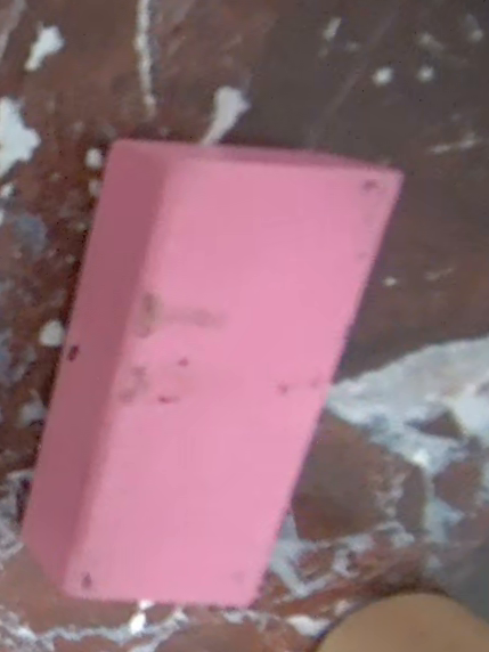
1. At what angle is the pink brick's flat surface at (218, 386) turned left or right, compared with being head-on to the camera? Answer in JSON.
{"direction": "right", "degrees": 36}
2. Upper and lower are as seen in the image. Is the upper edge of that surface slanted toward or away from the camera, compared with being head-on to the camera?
Toward.
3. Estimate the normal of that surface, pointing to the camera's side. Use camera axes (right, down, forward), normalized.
x=0.56, y=0.36, z=-0.74
